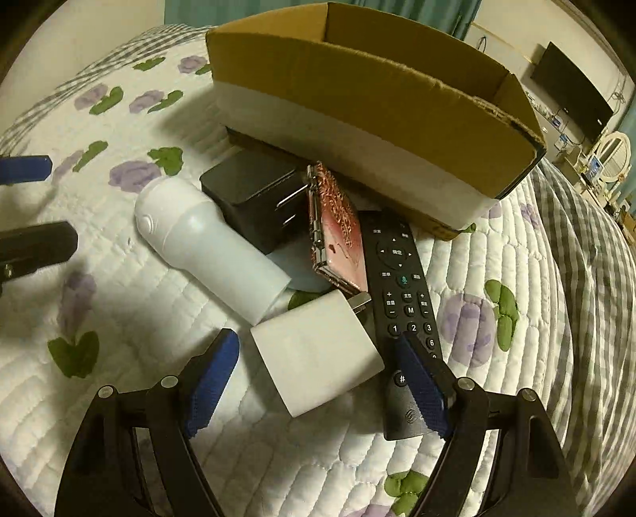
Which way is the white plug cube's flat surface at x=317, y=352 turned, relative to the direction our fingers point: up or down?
Up

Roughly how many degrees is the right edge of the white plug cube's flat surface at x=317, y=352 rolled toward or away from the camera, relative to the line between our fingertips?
Away from the camera by 3 degrees

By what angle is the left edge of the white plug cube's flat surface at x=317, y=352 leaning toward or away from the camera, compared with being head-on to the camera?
Toward the camera by 3 degrees

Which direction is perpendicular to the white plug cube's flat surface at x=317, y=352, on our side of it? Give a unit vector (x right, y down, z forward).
x=0.05, y=-0.48, z=-0.88

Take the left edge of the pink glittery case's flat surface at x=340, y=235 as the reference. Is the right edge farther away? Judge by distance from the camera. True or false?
True

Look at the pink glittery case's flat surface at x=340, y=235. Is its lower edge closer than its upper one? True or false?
True

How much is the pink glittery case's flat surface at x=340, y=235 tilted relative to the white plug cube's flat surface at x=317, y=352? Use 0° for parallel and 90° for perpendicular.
53 degrees

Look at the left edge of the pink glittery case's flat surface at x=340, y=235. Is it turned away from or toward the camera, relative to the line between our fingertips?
Toward the camera

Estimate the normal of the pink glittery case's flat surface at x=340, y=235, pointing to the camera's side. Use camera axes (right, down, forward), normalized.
x=0.83, y=-0.29, z=-0.47

